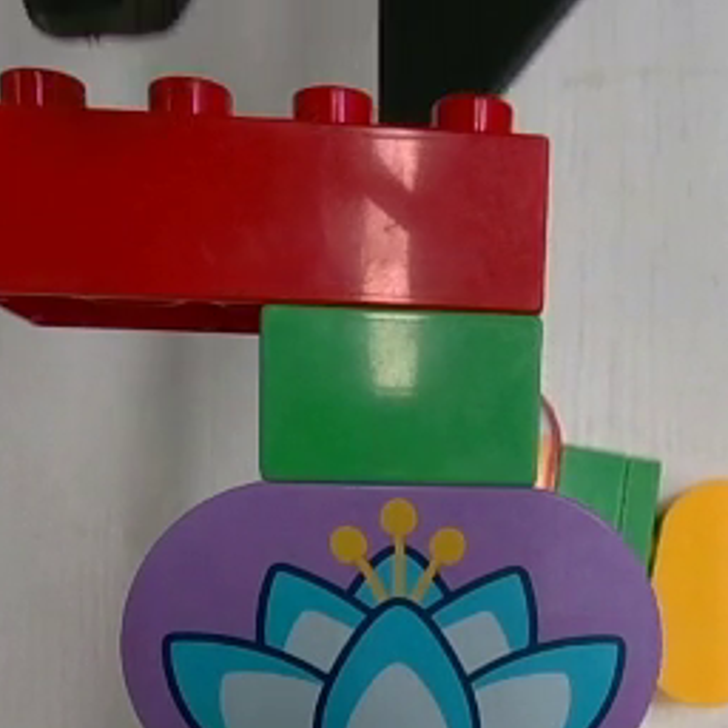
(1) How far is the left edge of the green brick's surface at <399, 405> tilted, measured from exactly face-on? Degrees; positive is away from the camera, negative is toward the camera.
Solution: -2
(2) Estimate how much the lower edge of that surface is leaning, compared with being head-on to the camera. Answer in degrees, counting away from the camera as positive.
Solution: -5
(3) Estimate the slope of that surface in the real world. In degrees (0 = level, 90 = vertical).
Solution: 11 deg
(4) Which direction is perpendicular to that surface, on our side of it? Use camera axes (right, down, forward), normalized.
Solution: (0.00, -0.12, -0.99)
